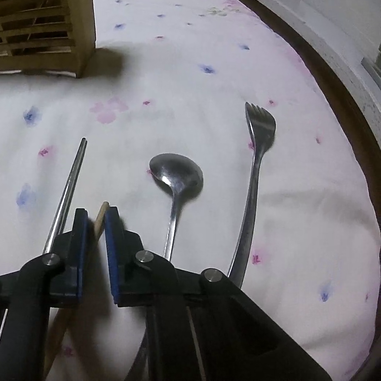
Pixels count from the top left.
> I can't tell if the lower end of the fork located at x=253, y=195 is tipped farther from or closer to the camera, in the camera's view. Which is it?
closer
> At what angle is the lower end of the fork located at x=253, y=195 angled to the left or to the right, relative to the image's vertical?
left by 10 degrees
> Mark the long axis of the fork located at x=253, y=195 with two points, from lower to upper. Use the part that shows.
x=229, y=285 and x=260, y=102
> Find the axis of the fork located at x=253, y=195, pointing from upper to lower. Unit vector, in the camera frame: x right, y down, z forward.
(-0.29, 0.83, -0.47)
